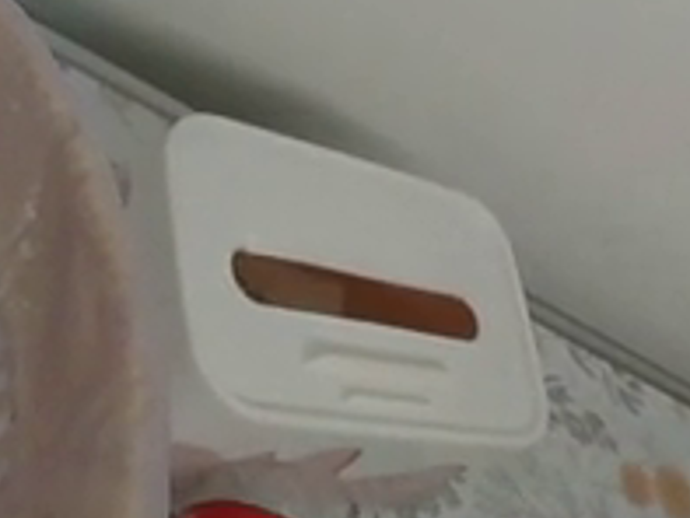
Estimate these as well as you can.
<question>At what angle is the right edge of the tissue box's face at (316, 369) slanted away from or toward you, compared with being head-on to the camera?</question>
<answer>44° away</answer>
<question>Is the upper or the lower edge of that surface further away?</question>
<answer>upper</answer>
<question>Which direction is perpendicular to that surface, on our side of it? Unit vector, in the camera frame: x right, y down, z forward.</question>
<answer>x=0.66, y=-0.41, z=-0.63</answer>
